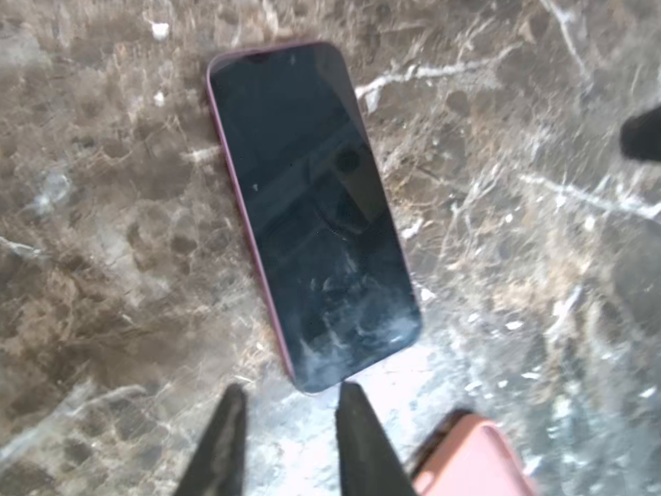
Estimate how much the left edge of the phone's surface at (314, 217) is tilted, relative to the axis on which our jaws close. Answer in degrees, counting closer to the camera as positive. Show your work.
Normal (right, down, forward): x=0.40, y=-0.03, z=-0.92
Line between the fingertips: x=0.99, y=-0.01, z=0.12
Result: 17

